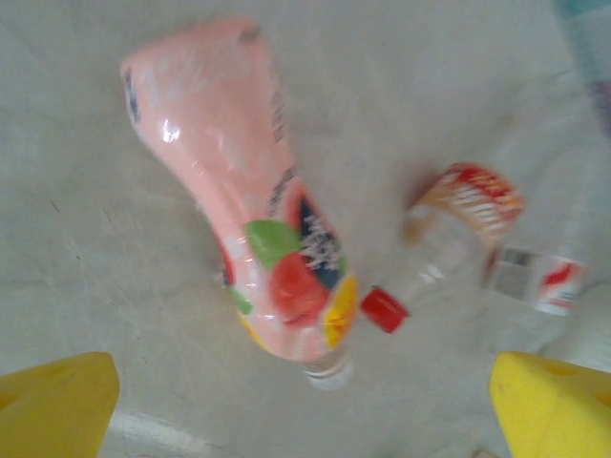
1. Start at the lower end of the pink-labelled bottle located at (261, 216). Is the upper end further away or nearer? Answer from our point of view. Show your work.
Ends: upper (174, 35); lower (342, 384)
Axis, lower to upper (right, down, forward): x=-0.37, y=-0.85, z=-0.39
Result: Nearer.
